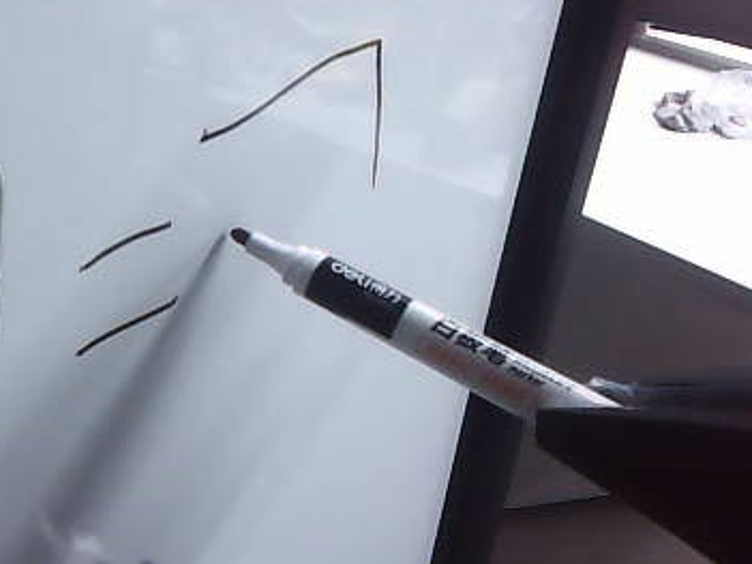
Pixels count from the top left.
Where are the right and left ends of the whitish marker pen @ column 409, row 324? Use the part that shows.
column 607, row 428 and column 231, row 231
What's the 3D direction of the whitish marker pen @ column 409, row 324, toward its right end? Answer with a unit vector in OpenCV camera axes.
(0.87, 0.45, -0.20)
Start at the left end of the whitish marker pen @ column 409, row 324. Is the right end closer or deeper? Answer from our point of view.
closer
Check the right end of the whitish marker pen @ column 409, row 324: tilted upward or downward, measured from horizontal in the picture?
down
